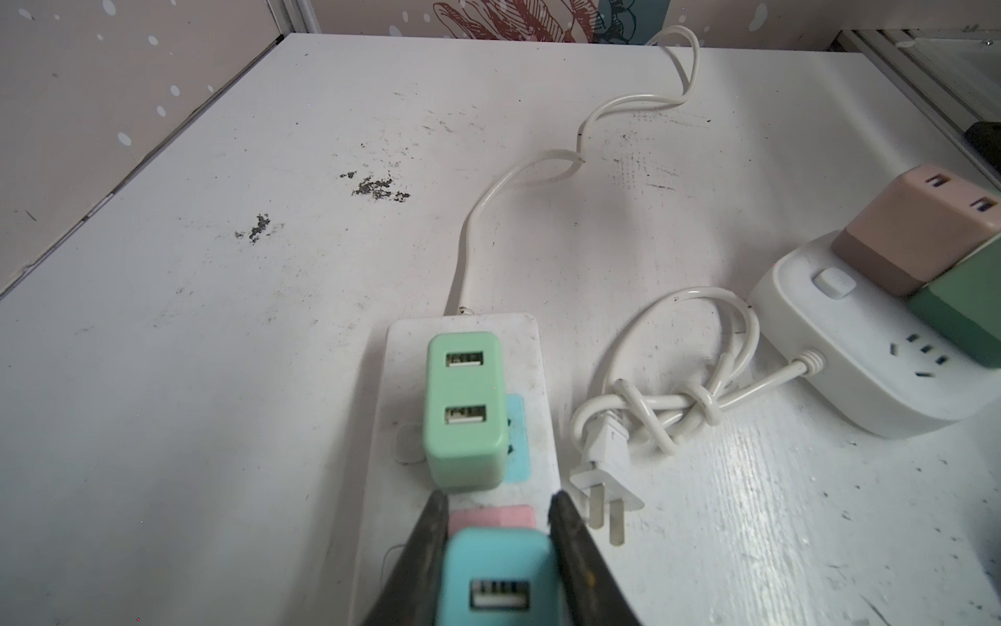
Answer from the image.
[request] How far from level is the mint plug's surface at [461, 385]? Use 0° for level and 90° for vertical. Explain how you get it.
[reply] Normal (right, down, forward): x=-0.01, y=-0.58, z=-0.81
Up: x=-0.01, y=-0.56, z=-0.83
Result: 2°
